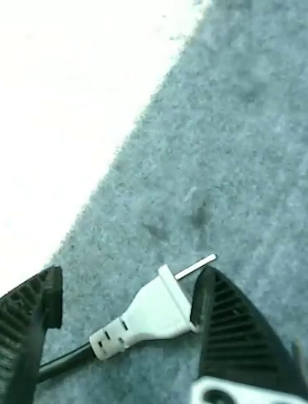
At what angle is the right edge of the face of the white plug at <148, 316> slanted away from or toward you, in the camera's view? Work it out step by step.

Normal (right, down, forward): x=-0.11, y=-0.32, z=-0.94
Result: toward by 7°

